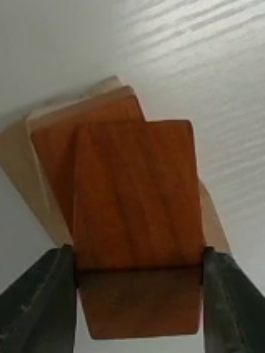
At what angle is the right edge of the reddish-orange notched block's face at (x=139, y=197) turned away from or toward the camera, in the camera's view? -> away from the camera by 1 degree
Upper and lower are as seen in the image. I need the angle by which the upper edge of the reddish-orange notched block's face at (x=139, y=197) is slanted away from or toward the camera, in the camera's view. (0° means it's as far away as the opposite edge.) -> away from the camera by 20 degrees
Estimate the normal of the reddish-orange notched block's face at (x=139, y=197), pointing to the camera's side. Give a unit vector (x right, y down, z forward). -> (0.00, -0.38, -0.93)
